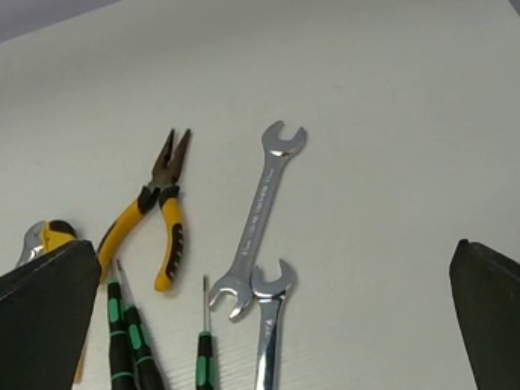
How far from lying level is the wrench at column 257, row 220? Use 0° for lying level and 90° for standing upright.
0°

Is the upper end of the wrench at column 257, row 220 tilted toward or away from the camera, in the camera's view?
away from the camera

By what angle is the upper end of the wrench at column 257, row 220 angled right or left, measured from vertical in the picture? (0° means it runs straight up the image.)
18° right

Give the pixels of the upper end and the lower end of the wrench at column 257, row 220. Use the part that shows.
column 288, row 123 and column 224, row 318

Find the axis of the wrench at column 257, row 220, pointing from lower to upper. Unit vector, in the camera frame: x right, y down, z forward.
x=0.28, y=-0.84, z=0.46

